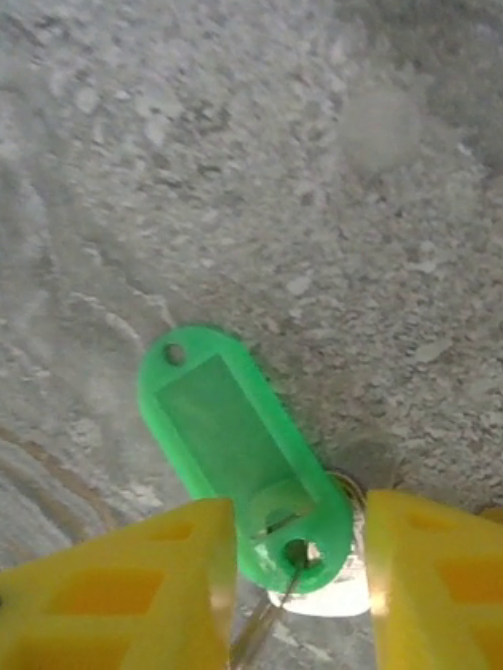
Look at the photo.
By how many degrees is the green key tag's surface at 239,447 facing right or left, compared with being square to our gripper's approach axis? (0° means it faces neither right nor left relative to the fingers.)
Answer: 14 degrees left
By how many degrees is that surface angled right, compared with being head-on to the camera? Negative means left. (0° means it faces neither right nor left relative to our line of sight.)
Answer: -20
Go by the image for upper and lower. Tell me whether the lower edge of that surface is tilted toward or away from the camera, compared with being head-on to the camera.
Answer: away from the camera
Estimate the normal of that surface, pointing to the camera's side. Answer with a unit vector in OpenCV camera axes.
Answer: (-0.30, 0.19, -0.93)
